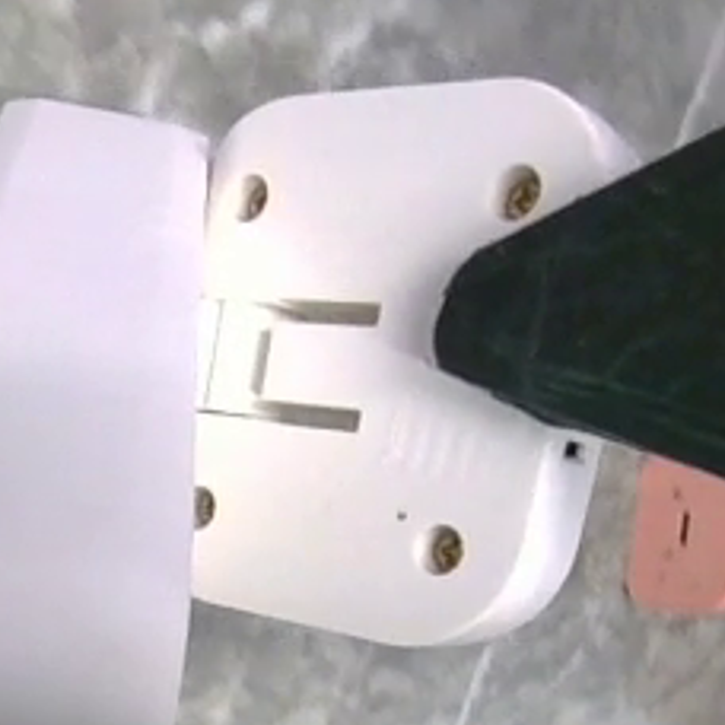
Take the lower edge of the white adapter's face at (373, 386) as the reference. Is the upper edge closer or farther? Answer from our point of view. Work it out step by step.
Normal (right, down, forward): [-0.46, -0.18, -0.87]
Result: Farther
